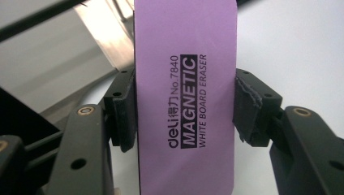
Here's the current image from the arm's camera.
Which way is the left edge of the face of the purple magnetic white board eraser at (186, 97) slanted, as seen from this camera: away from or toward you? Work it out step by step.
Normal (right, down, forward): [0.11, 0.11, -0.99]
Result: toward
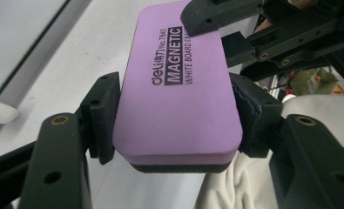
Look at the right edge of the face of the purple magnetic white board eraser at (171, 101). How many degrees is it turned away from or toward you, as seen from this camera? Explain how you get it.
Normal (right, down, forward): [-0.10, -0.50, -0.86]
Result: 7 degrees toward
